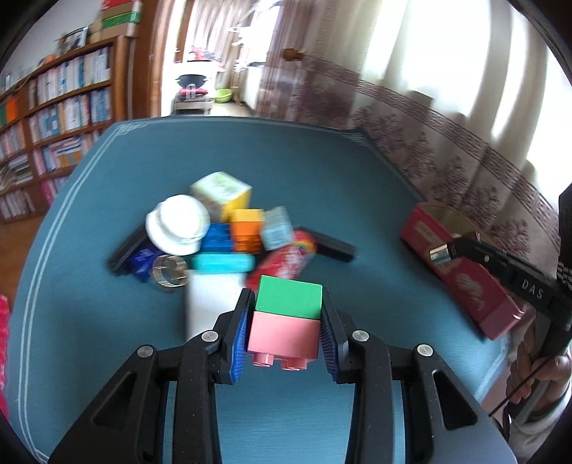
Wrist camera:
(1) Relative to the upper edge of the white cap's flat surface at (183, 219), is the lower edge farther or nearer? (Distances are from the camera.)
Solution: nearer
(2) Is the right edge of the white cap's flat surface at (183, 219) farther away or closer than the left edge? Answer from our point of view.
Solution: farther away
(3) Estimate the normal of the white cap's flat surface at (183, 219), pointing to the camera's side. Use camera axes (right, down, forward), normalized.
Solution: (0.73, -0.42, -0.54)
